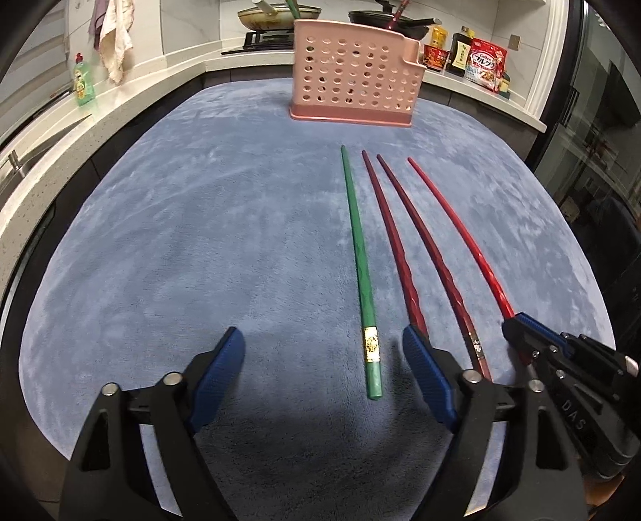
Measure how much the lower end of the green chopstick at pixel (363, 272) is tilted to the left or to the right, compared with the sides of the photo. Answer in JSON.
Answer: {"direction": "right", "degrees": 7}
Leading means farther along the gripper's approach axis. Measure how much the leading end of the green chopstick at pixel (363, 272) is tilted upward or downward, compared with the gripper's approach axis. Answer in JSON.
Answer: {"direction": "up", "degrees": 38}
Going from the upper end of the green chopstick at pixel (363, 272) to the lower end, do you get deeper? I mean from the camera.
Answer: No
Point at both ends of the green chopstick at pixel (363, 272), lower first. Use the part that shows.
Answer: (375, 399) and (342, 145)
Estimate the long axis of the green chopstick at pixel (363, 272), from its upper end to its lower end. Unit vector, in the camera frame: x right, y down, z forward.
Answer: [0.01, 0.80, -0.60]
